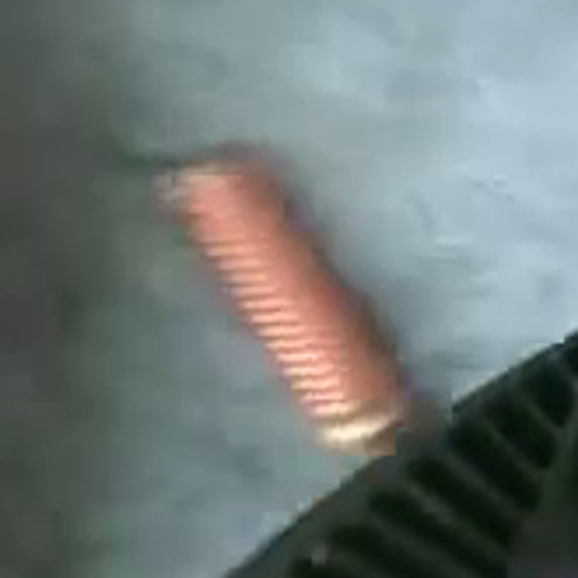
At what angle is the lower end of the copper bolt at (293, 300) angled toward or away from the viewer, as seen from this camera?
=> 2 degrees away
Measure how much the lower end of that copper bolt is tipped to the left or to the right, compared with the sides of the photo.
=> 34 degrees right
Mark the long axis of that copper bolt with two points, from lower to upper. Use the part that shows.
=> (390, 443) and (195, 155)
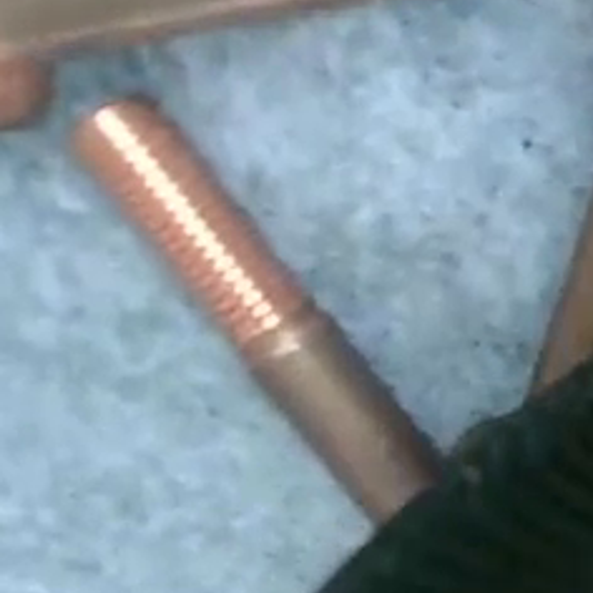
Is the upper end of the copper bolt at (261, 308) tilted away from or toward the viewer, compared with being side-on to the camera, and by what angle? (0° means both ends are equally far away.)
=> 8 degrees toward
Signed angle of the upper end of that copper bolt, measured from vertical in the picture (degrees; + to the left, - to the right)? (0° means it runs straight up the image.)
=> 38
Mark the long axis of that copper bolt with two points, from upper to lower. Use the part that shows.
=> (103, 107) and (412, 498)
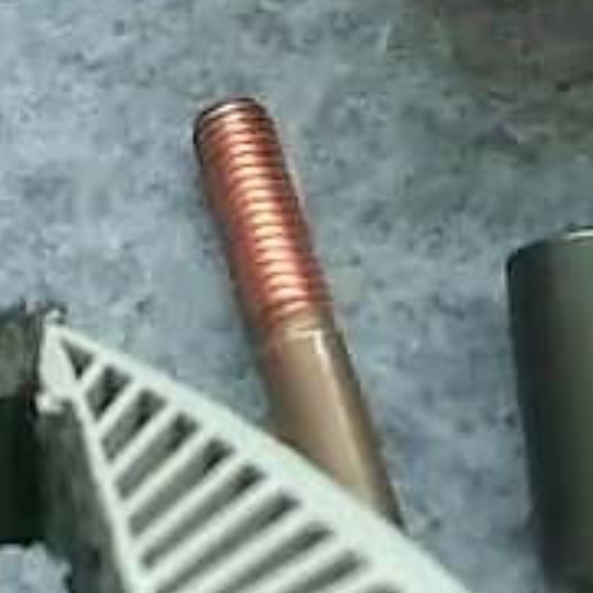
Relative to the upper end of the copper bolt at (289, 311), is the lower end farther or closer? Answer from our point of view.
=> Closer
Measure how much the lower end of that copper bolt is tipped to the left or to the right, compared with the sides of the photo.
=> 19 degrees right
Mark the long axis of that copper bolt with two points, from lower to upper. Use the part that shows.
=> (365, 529) and (217, 103)
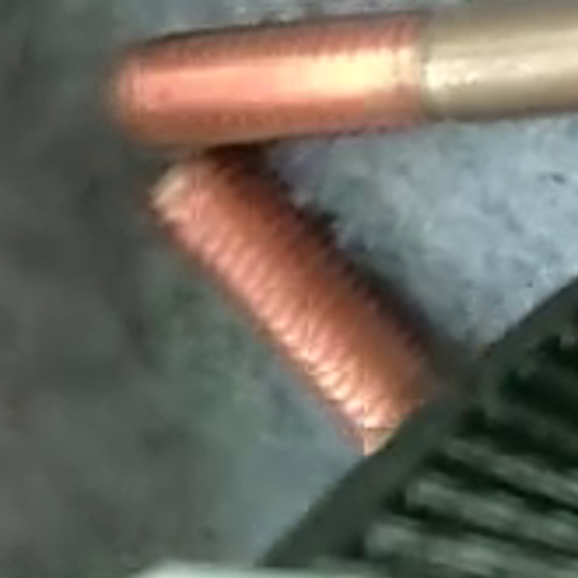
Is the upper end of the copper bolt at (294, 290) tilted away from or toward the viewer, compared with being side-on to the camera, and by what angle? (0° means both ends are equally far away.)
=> 3 degrees away
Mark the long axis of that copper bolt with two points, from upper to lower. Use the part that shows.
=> (178, 161) and (408, 417)
